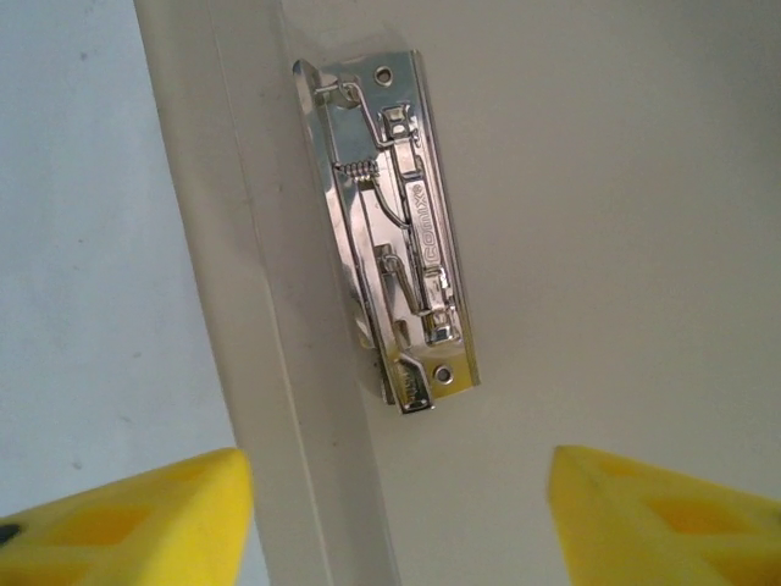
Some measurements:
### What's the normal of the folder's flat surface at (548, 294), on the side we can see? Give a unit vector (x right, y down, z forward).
[0.08, 0.03, -1.00]

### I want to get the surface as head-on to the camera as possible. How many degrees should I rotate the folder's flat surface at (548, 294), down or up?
turn it 2 degrees up

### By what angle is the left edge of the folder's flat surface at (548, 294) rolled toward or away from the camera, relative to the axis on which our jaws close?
6 degrees toward the camera

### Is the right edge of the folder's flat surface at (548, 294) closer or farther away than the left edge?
farther away

